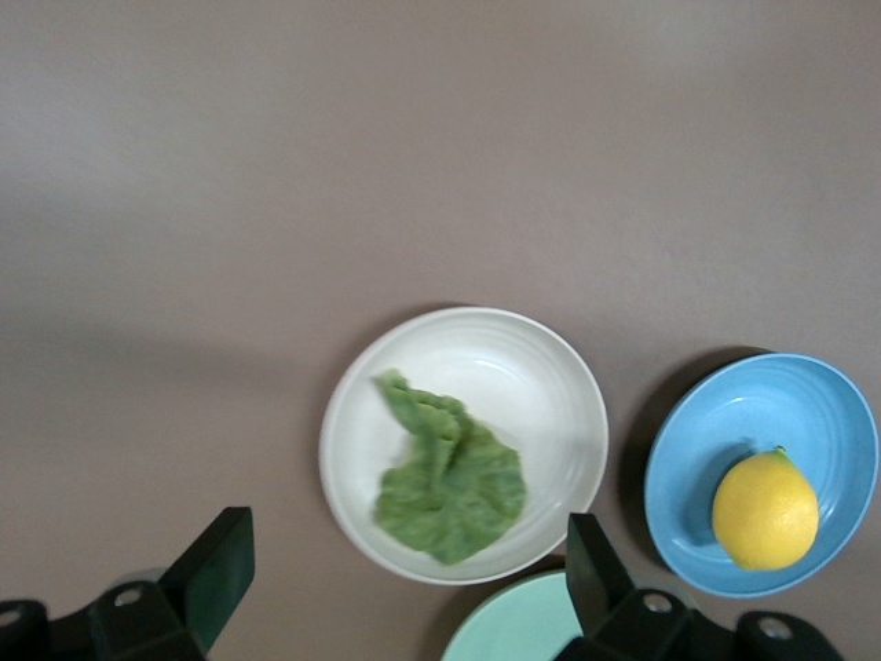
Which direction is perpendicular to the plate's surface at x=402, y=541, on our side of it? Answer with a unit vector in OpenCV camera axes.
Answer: x=0.18, y=0.07, z=-0.98
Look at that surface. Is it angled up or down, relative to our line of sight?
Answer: down
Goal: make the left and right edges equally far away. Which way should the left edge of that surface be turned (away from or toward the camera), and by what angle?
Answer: turn it 7° away from the camera
